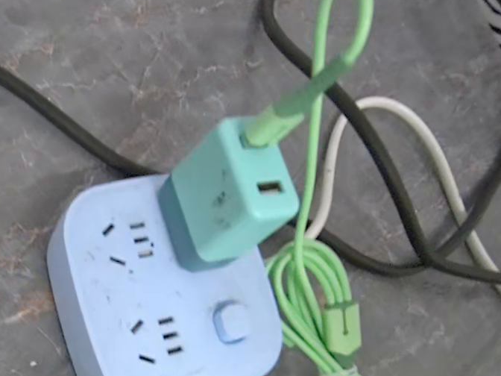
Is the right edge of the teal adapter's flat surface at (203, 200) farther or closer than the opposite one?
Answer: Closer.
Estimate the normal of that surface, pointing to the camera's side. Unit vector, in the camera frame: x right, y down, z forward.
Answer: x=-0.70, y=0.04, z=-0.72
